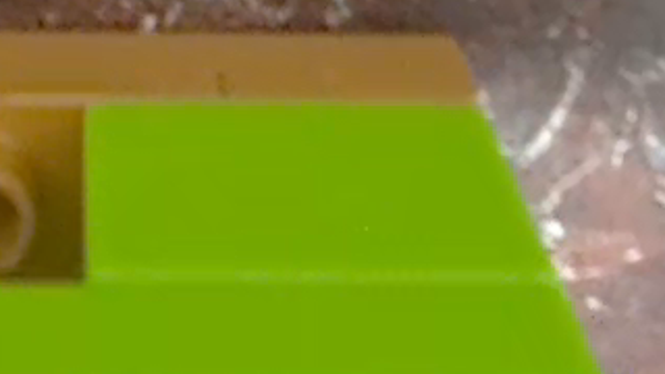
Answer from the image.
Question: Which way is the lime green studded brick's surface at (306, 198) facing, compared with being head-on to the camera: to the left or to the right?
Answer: Right

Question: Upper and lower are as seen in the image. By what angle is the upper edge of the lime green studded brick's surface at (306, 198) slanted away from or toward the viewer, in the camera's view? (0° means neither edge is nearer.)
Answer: Away by 53 deg

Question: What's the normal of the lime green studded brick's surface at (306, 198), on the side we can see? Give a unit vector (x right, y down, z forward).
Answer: [0.09, -0.81, -0.59]

